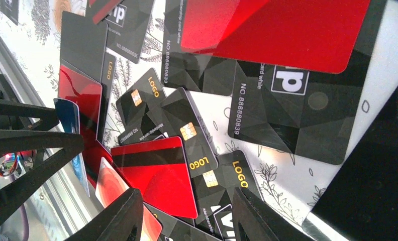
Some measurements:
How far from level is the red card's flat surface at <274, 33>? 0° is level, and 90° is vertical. 1 degree
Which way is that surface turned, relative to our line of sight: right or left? left
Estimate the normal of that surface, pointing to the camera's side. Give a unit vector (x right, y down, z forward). (-0.57, 0.11, -0.82)
